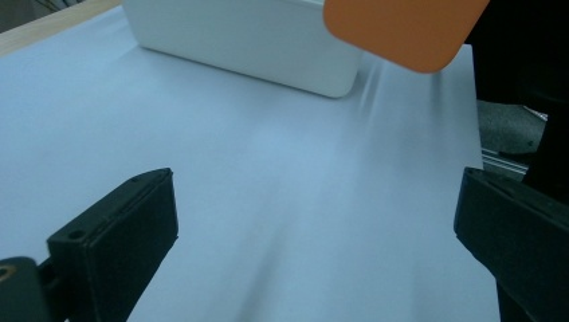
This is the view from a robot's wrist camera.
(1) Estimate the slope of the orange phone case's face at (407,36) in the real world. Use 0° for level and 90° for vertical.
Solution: 83°
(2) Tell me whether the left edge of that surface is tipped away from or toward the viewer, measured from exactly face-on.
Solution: away
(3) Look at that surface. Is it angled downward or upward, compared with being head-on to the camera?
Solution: down
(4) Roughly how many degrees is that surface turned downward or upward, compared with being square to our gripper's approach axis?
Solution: 20° down
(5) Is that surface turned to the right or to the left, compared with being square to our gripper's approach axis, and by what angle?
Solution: 31° left
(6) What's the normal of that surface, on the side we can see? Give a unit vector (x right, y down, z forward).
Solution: (-0.50, 0.53, -0.69)
